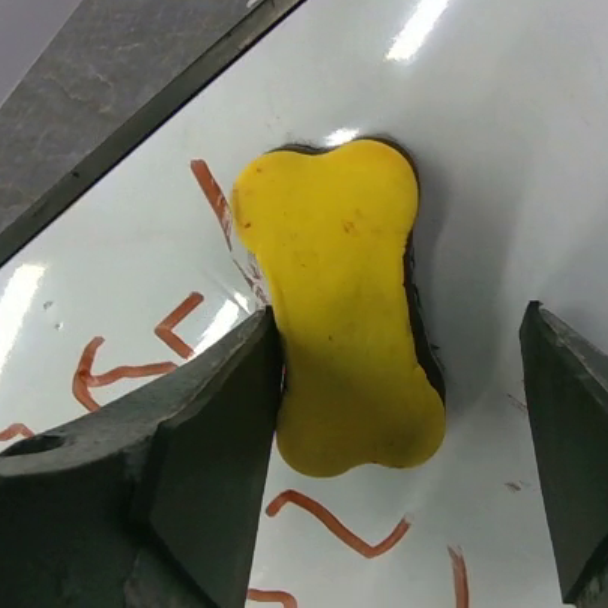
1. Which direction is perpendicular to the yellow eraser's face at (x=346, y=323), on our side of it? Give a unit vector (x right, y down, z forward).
x=-0.08, y=0.20, z=-0.98
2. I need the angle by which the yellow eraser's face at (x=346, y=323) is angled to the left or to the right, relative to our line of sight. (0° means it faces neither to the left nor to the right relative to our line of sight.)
Left by 1°.
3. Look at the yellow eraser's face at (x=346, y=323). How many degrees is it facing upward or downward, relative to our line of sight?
Down by 13°.
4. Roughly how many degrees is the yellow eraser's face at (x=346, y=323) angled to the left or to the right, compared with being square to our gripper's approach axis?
Right by 6°.
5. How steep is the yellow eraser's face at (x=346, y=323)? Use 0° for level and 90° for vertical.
42°.
